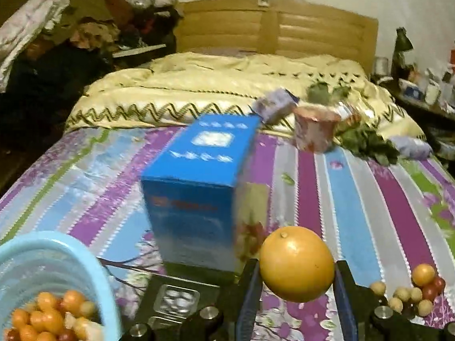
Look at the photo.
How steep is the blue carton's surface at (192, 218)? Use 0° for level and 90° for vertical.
87°
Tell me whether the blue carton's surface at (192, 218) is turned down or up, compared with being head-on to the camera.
down
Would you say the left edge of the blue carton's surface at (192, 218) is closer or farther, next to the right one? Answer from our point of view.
farther
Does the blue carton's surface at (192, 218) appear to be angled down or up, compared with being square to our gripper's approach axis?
down
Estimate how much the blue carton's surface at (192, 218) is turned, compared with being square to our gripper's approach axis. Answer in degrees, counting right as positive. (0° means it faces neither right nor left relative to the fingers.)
3
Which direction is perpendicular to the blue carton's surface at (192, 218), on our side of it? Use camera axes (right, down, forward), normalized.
x=-0.20, y=0.47, z=-0.86
